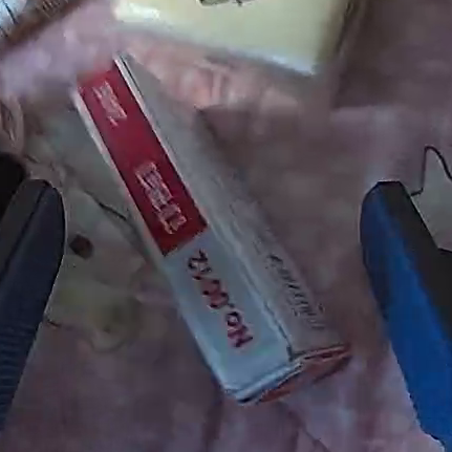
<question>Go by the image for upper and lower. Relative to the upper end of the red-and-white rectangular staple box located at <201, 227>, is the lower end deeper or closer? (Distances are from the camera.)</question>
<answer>closer</answer>
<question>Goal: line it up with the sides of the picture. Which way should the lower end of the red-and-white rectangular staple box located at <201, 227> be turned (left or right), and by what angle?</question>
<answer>turn it 31° left</answer>
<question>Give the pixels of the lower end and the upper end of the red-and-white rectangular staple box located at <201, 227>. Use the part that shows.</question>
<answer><301, 388> and <106, 61></answer>
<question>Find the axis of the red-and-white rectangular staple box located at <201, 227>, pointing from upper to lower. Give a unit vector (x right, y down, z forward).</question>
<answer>x=0.51, y=0.84, z=-0.17</answer>
